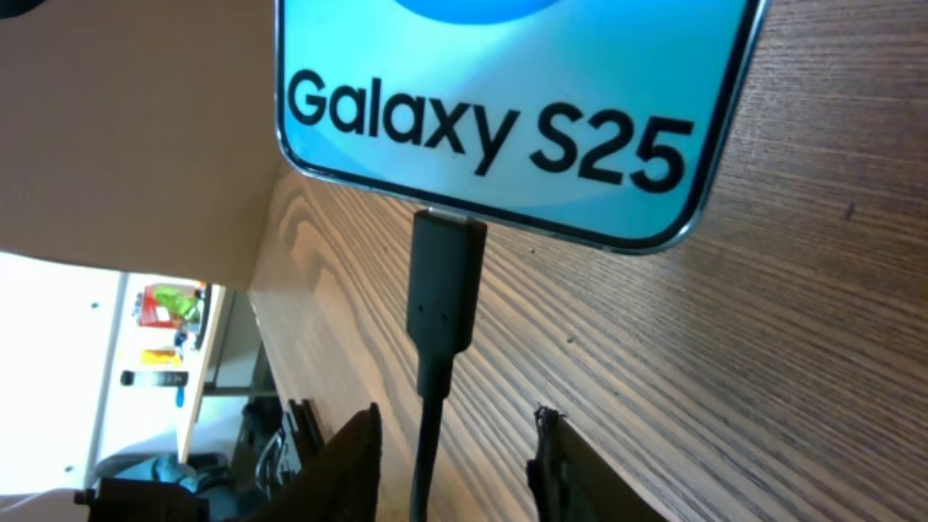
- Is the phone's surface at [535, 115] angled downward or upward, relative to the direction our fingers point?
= Upward.
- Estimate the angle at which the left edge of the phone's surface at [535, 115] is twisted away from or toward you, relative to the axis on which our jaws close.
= Away from me by 27 deg.
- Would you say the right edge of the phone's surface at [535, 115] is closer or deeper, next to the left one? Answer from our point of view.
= Closer.
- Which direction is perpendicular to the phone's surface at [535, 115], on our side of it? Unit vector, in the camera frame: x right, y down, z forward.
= (-0.45, 0.24, -0.86)
